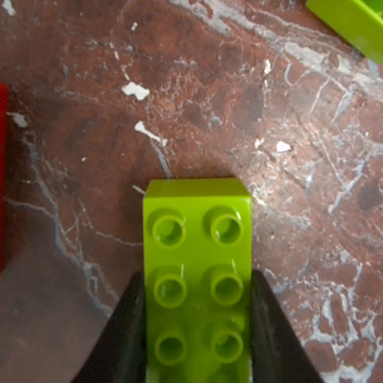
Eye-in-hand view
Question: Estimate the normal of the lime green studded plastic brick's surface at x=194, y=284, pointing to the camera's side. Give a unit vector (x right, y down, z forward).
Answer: x=0.01, y=0.22, z=-0.98

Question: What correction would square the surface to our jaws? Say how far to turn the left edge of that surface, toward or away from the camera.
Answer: turn it away from the camera by 1 deg

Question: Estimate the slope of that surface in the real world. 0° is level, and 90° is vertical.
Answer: 4 deg

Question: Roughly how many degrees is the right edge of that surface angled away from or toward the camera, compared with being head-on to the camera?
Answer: away by 1 deg

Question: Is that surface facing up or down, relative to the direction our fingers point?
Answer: up

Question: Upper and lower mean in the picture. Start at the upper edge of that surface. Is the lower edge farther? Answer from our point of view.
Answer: yes

